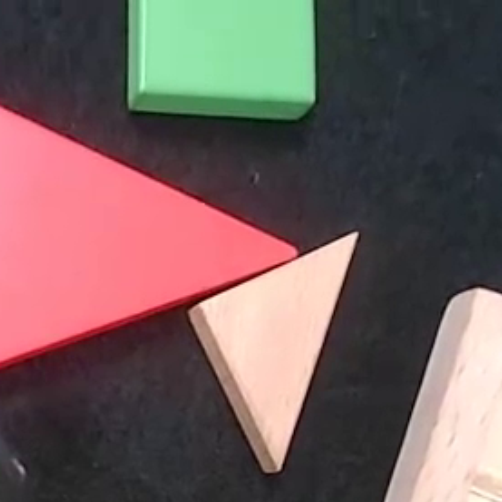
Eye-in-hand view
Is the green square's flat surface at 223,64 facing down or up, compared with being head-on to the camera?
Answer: Up
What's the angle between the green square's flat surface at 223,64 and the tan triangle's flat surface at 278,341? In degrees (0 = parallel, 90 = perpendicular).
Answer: 2 degrees
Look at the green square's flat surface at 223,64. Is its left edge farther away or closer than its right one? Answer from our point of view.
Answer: Closer
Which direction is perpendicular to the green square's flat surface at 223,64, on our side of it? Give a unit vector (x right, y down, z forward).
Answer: (0.37, -0.26, -0.89)
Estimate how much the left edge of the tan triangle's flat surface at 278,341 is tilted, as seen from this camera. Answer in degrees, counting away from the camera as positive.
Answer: -24
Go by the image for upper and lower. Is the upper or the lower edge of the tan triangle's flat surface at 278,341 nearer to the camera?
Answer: The lower edge
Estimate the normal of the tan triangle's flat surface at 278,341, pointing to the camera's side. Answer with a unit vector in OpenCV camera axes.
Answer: (0.37, -0.23, -0.90)
